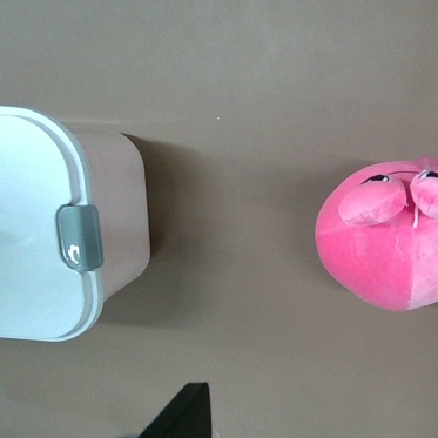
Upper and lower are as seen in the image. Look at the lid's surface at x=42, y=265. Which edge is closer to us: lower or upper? Upper.
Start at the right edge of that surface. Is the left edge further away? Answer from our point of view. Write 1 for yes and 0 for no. 1
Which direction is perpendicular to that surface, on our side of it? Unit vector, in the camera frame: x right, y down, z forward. (-0.37, 0.22, -0.90)
